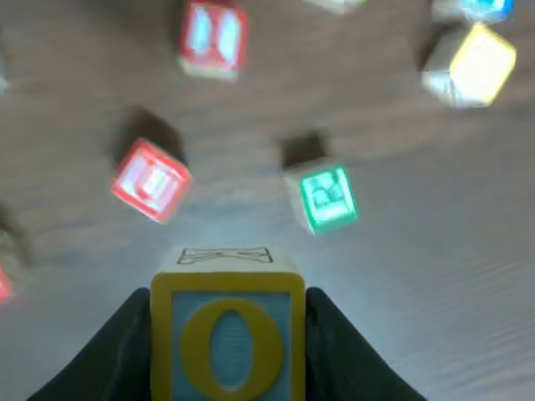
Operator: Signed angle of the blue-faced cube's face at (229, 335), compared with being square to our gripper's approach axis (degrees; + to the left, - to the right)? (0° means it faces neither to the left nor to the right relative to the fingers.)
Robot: 1
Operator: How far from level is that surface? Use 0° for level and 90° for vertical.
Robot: 9 deg
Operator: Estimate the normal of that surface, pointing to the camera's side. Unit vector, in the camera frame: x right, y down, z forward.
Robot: x=0.10, y=0.05, z=-0.99
